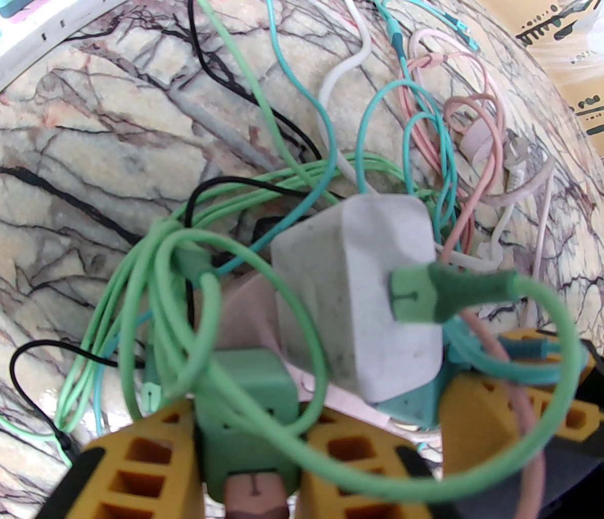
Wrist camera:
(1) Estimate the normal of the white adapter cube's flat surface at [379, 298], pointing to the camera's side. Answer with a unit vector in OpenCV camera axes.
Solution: (0.34, -0.08, -0.94)
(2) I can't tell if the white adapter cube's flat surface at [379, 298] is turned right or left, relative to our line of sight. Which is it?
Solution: Right.
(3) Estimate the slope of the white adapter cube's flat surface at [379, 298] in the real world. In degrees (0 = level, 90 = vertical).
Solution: 2°.
